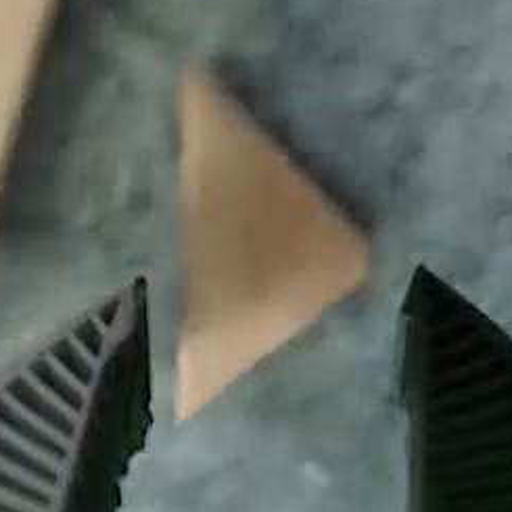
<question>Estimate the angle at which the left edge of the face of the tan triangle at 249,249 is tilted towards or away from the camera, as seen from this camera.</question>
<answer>away from the camera by 3 deg</answer>
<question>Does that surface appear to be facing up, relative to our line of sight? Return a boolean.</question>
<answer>false</answer>
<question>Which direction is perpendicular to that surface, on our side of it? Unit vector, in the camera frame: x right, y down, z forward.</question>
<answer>(-0.04, 0.41, -0.91)</answer>
